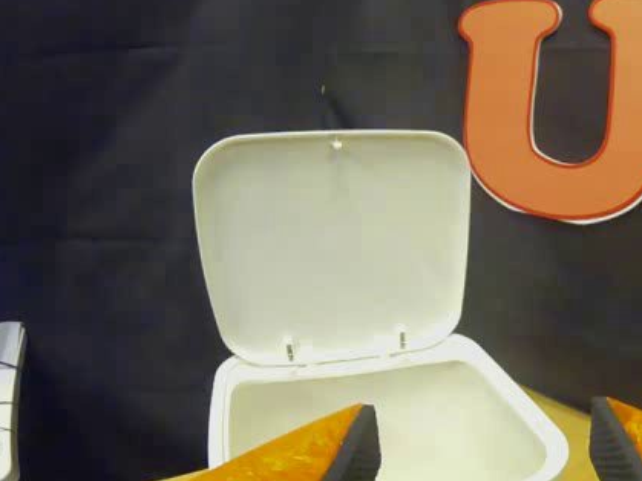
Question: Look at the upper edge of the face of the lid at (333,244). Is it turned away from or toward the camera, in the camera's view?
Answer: Toward

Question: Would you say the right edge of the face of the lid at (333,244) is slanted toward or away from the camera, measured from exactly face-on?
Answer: Away

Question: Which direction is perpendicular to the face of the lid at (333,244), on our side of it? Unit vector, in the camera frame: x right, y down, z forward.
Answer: (0.14, 0.35, -0.92)

